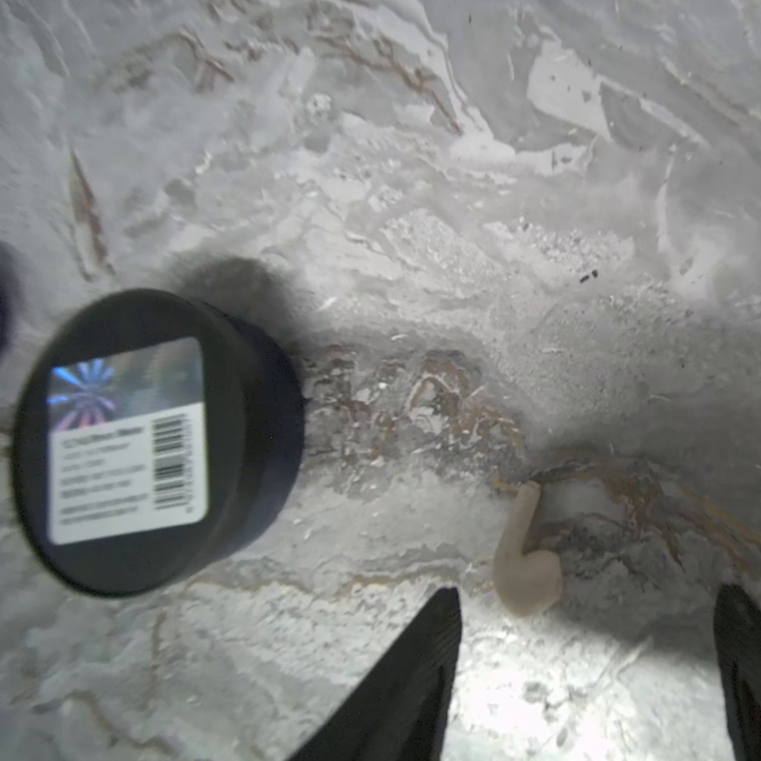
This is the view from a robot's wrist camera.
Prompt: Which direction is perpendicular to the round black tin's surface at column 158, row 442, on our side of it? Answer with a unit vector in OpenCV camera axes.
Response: x=-0.56, y=-0.07, z=-0.82

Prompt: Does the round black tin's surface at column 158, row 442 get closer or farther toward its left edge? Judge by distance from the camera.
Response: farther

